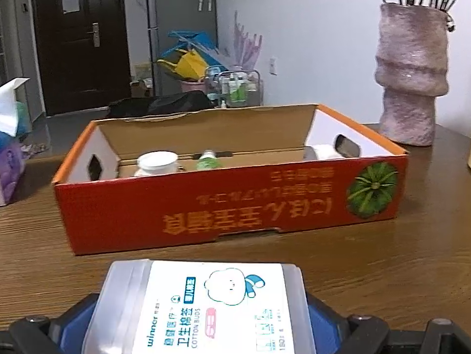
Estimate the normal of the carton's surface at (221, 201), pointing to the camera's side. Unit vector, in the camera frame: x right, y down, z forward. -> (0.21, 0.43, -0.88)
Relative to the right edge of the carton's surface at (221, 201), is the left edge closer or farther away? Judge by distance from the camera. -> closer
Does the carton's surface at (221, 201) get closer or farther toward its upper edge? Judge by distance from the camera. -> closer
